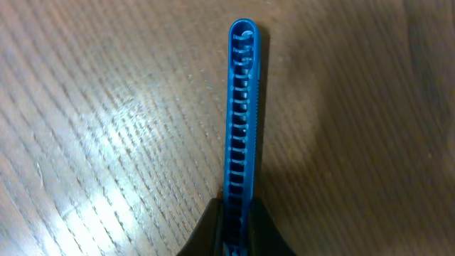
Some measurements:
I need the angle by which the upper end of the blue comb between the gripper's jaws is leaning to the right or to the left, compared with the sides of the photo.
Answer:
Right by 3 degrees
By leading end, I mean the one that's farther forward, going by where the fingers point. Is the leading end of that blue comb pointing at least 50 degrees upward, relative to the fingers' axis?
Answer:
Yes
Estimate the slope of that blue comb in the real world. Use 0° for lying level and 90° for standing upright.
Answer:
3 degrees
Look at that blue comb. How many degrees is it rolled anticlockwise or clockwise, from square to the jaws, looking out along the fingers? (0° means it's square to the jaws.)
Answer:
Clockwise by 2 degrees
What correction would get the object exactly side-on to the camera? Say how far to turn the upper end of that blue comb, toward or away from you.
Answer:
Turn it away from me by 6 degrees
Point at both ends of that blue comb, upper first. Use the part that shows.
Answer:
(246,18) and (234,255)
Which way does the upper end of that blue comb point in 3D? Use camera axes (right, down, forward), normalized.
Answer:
(0.05, -1.00, -0.05)
